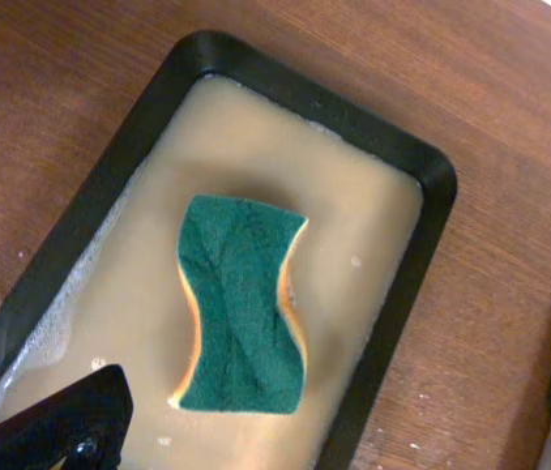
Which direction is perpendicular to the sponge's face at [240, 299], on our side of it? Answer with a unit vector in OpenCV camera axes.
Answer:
x=0.09, y=-0.20, z=-0.98
